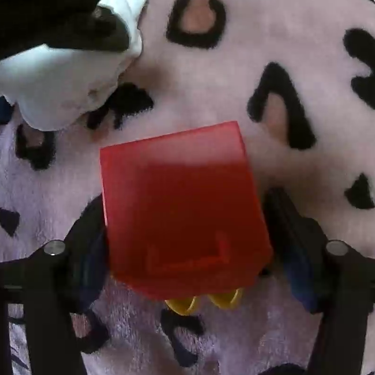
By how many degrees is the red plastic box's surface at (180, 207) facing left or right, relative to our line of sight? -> 9 degrees left
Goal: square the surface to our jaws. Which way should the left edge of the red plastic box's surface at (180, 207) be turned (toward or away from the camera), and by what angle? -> Turn it 7 degrees toward the camera
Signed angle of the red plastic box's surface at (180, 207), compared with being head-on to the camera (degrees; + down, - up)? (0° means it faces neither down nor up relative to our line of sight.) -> -2
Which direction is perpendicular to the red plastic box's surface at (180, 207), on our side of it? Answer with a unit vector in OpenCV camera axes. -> x=-0.14, y=-0.11, z=-0.98
